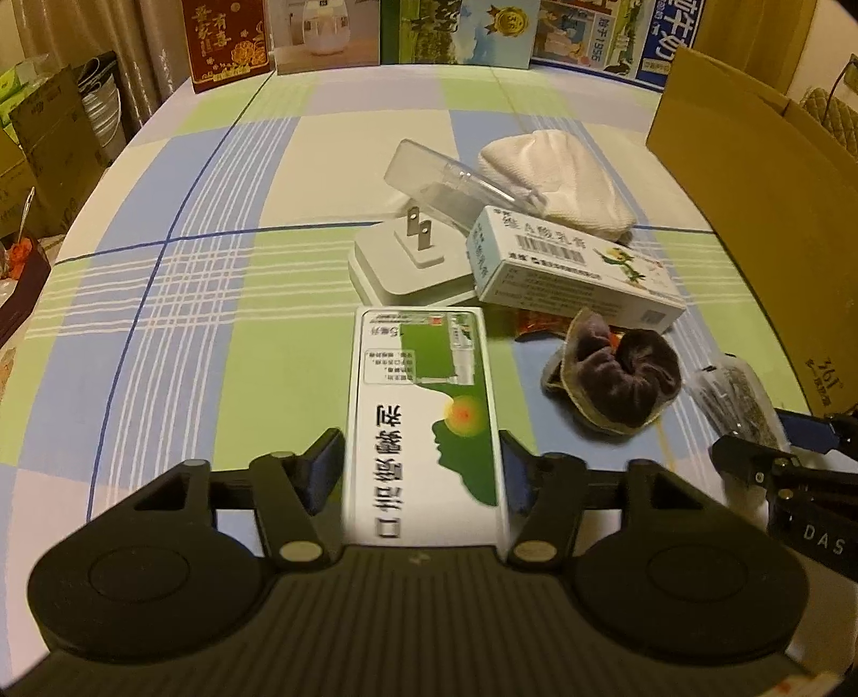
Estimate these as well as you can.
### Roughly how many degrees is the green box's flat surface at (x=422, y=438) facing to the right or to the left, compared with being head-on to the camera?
To the right by 2 degrees.

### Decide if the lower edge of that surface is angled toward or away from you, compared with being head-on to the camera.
Toward me.

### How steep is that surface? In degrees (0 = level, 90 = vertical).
3 degrees.

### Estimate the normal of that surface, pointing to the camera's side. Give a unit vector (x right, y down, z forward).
x=0.05, y=-0.56, z=-0.82

